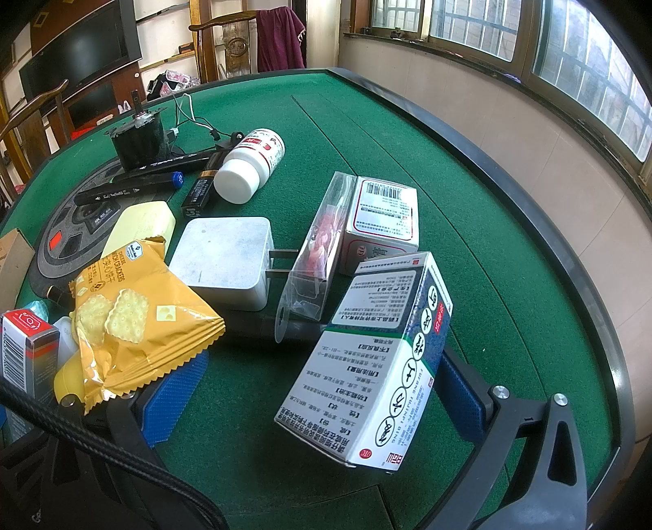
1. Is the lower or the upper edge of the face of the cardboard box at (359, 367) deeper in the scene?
upper
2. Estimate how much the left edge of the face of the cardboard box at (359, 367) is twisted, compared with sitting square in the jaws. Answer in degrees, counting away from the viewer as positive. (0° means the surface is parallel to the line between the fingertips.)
32
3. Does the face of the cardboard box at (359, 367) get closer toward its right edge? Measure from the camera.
yes
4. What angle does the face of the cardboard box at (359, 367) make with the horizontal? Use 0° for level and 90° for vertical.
36°
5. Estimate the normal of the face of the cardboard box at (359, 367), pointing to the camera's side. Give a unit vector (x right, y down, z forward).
(-0.50, -0.67, -0.55)
